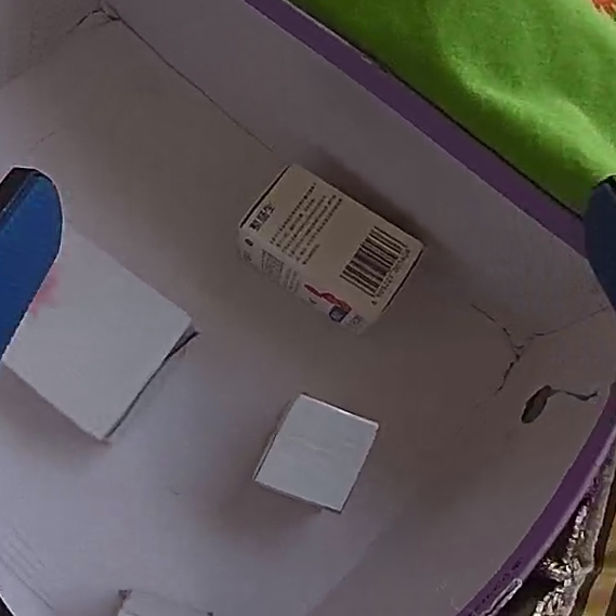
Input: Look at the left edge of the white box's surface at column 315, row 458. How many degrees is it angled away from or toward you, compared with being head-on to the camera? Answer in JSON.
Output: {"direction": "toward", "degrees": 7}
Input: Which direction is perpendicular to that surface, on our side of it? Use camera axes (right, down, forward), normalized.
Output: (0.12, -0.15, -0.98)
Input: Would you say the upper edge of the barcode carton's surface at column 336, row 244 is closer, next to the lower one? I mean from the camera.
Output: no
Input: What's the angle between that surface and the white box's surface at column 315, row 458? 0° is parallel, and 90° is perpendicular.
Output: 4°
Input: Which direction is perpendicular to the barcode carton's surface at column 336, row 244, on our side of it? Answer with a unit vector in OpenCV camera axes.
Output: (0.09, -0.21, -0.97)
